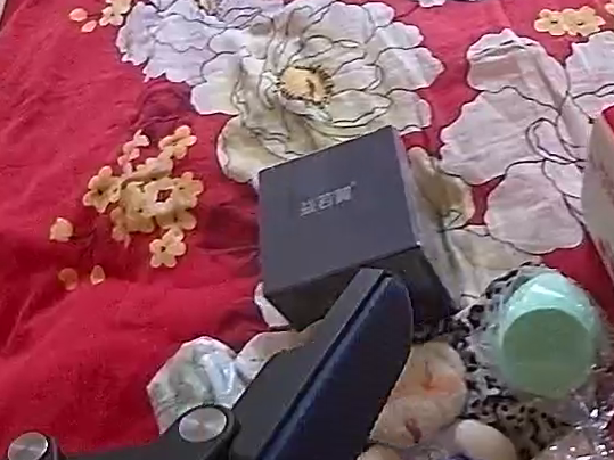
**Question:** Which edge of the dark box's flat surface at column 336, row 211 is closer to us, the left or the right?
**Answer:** Right

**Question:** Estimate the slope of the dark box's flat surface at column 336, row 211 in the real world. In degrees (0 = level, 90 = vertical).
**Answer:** 7 degrees

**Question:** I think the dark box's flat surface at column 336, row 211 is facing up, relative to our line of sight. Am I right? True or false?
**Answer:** True

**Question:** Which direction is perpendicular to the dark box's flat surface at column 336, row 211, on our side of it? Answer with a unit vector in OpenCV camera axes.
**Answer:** (-0.42, -0.54, -0.73)

